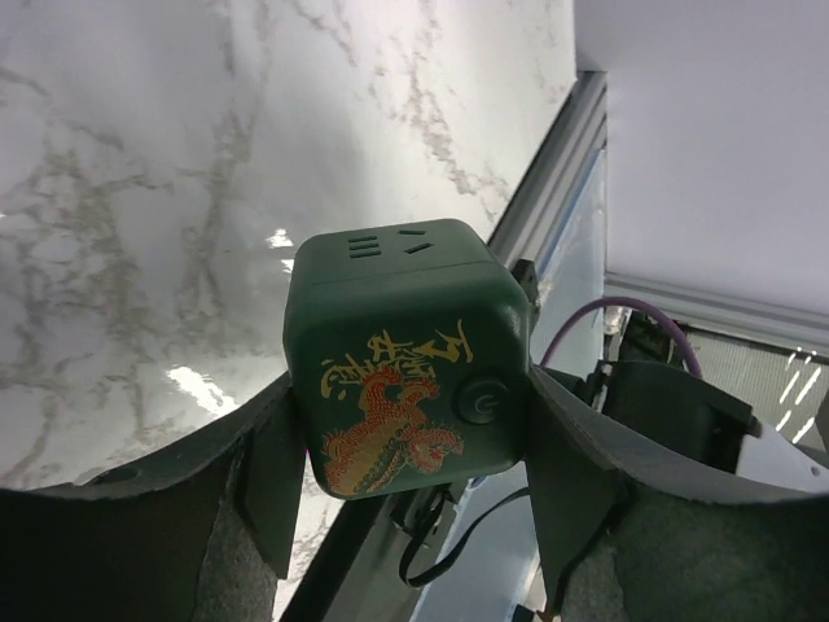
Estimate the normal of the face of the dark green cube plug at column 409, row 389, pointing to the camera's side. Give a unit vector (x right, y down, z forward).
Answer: x=0.10, y=0.38, z=-0.92
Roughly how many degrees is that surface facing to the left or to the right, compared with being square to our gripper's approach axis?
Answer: To the right by 8 degrees.
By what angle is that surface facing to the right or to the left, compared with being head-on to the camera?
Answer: To the right by 6 degrees.
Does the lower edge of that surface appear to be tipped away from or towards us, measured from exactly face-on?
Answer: Away from us.
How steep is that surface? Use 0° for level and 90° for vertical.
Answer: 51 degrees.
